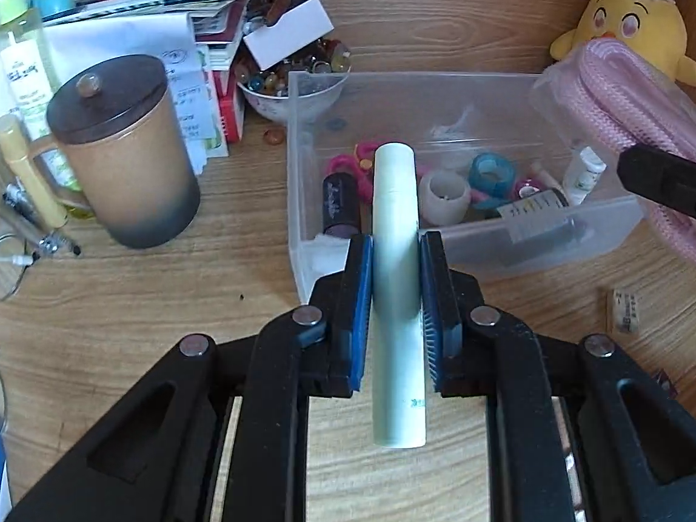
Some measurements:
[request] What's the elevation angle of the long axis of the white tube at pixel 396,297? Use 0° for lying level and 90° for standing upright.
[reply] 15°
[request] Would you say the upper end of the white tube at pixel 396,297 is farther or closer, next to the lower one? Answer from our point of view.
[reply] farther
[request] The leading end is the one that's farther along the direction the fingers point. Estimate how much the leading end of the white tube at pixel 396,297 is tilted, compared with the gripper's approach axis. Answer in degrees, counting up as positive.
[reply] 41
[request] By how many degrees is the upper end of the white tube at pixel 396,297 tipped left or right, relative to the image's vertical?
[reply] left by 1°
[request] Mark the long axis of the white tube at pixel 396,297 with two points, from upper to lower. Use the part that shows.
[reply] 393,143 and 399,447
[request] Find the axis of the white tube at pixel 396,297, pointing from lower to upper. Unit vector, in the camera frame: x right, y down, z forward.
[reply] x=0.04, y=-0.96, z=0.29
